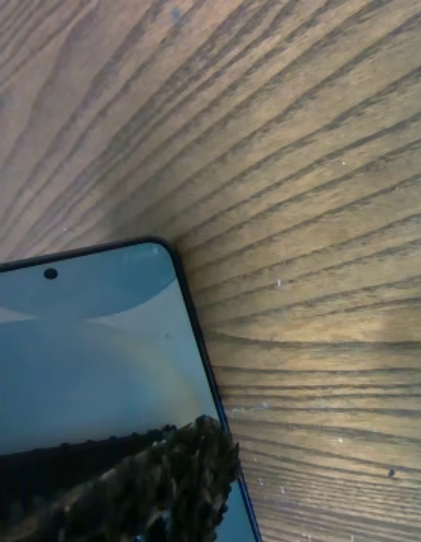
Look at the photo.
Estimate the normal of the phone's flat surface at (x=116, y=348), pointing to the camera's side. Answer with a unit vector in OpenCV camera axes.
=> [0.14, 0.00, -0.99]
